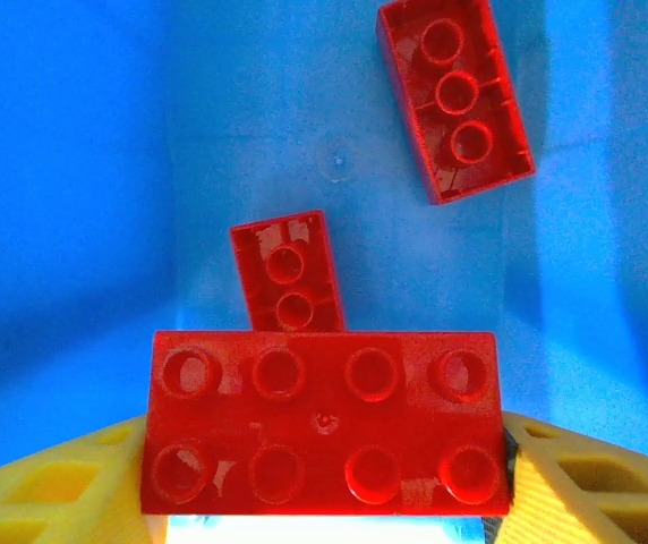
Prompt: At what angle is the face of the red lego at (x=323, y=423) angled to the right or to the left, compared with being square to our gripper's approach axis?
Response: to the right by 2 degrees

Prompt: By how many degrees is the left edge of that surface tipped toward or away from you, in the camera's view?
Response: toward me by 1 degree

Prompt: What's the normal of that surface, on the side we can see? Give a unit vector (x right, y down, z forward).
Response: x=0.02, y=-0.22, z=-0.98

